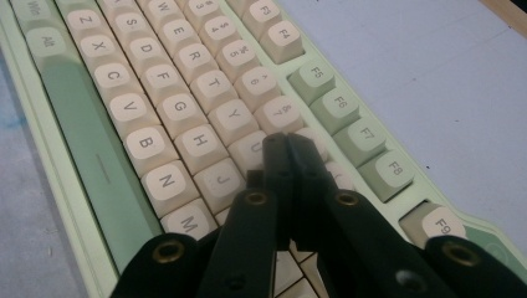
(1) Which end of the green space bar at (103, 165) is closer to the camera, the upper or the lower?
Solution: lower
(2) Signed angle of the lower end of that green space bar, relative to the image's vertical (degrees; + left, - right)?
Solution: -22
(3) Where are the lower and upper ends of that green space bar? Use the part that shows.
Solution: (141, 260) and (62, 61)
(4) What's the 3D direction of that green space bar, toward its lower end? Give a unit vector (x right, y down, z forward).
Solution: (0.51, 0.80, -0.31)
